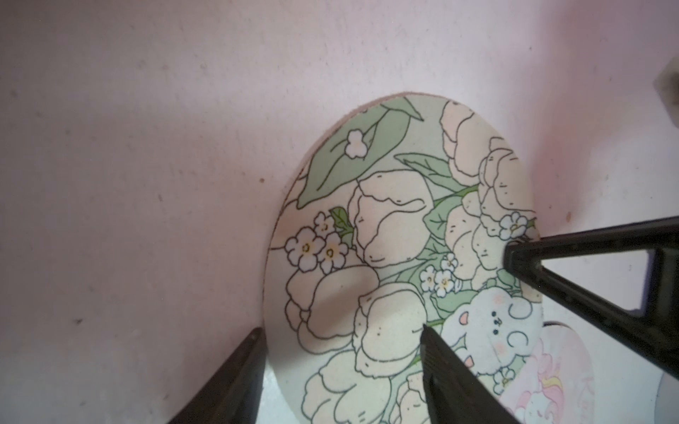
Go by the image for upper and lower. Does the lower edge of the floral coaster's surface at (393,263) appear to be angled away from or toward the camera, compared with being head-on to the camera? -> Away
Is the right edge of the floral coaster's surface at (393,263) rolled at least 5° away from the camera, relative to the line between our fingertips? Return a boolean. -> True
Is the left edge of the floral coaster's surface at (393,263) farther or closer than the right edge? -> Closer
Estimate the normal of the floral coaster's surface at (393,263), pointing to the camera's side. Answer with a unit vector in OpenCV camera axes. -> [0.37, 0.09, -0.92]
